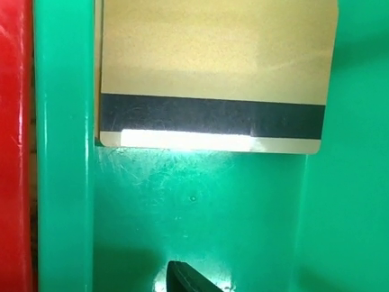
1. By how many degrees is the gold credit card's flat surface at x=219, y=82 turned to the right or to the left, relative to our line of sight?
right by 26°
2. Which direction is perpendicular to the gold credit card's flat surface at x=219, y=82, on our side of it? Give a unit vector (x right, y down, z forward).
x=0.39, y=0.01, z=-0.92
